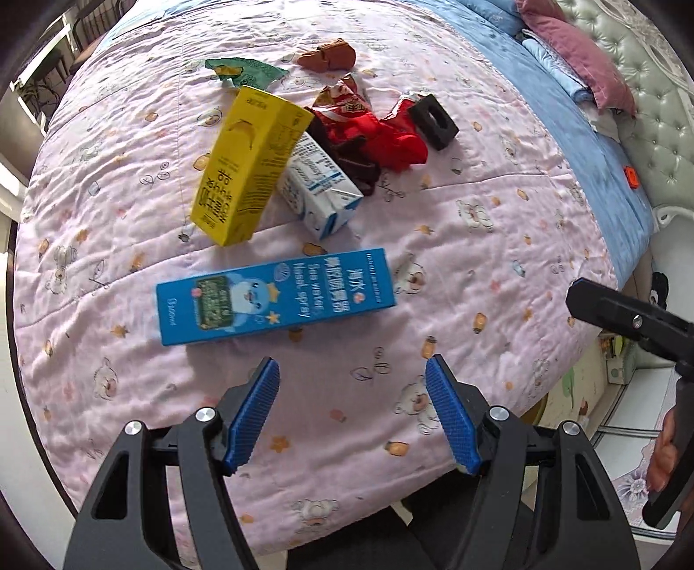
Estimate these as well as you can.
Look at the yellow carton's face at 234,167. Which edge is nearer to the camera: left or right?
right
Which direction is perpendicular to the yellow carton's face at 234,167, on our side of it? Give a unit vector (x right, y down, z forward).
[-0.34, 0.31, -0.89]
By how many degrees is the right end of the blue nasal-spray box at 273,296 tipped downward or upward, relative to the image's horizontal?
up by 12°
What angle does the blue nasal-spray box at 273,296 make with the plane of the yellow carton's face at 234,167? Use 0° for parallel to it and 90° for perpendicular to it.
39°
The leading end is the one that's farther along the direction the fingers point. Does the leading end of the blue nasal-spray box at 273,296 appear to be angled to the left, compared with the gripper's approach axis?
no
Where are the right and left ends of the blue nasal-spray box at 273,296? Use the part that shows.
391,272 and 157,321
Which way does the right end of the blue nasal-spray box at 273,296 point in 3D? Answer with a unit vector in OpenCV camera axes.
[0.94, -0.19, 0.27]
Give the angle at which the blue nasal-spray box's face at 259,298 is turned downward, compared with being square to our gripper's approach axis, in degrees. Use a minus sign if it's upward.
-25
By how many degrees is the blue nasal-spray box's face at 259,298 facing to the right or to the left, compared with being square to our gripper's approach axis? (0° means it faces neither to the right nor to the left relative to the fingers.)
right by 15°
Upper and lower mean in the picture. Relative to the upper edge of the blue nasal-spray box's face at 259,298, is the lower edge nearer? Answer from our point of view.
yes
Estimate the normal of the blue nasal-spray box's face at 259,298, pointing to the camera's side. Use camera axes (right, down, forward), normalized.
[0.23, -0.19, -0.95]
